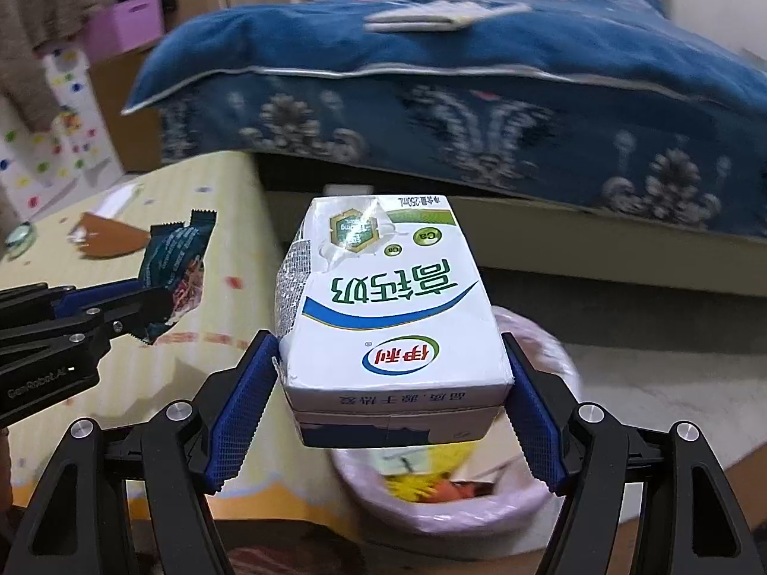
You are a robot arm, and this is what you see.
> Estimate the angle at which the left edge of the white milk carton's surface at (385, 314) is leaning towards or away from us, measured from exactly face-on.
1° away
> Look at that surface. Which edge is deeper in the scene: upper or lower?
upper
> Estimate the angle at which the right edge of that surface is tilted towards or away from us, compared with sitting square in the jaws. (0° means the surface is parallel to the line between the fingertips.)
1° towards
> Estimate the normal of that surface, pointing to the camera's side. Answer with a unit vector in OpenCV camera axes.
x=-0.01, y=-0.74, z=-0.67
